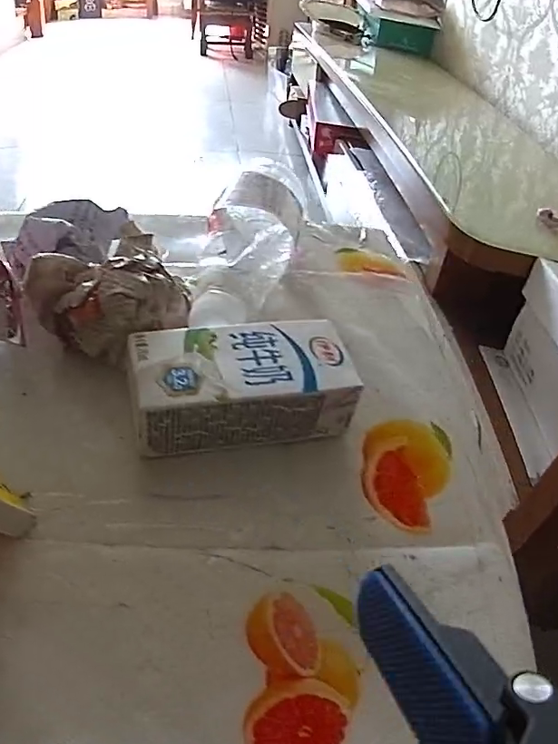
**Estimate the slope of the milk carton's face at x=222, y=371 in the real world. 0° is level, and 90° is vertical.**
2 degrees

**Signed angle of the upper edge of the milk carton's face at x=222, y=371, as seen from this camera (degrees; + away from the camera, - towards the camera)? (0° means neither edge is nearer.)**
45

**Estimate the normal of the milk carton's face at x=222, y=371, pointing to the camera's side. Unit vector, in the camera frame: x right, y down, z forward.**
(0.16, -0.70, -0.69)

